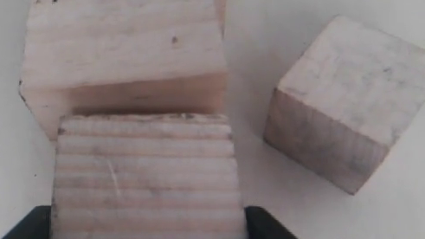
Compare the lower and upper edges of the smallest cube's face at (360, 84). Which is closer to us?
lower

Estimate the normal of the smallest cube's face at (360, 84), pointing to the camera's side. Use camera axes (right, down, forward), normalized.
x=-0.03, y=-0.50, z=-0.86

